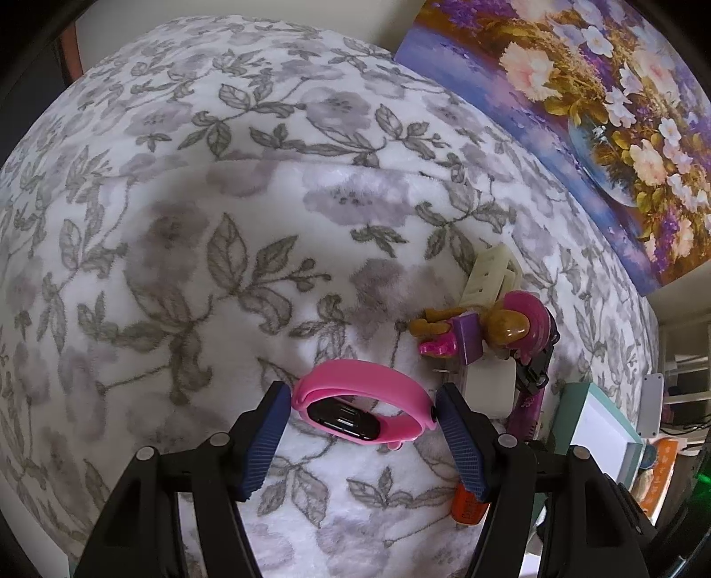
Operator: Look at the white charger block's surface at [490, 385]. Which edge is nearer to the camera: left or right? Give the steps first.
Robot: Normal (right, down, forward): x=0.21, y=-0.27, z=-0.94
Result: the left edge
